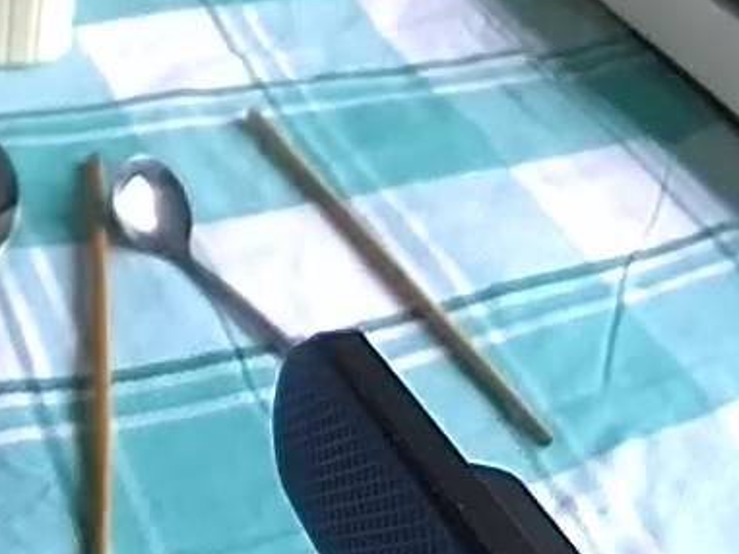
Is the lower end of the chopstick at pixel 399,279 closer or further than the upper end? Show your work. Ends: lower 545,446; upper 246,114
Axis, upper to lower (right, down, forward): (0.57, 0.62, -0.54)
Result: Closer.
